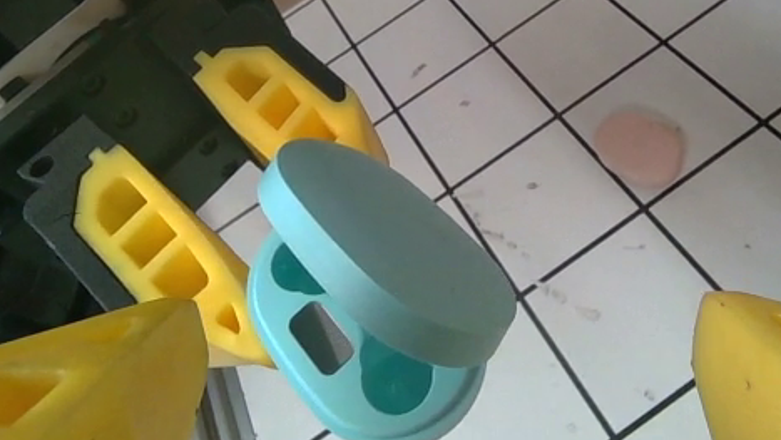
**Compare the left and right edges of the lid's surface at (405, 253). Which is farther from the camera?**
The right edge.

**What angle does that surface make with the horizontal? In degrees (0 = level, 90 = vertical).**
65°.

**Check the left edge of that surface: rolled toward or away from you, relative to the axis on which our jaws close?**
Toward me.

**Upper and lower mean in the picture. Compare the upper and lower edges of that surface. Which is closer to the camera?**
The lower edge.

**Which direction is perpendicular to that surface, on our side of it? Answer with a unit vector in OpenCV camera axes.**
x=0.58, y=-0.69, z=-0.45

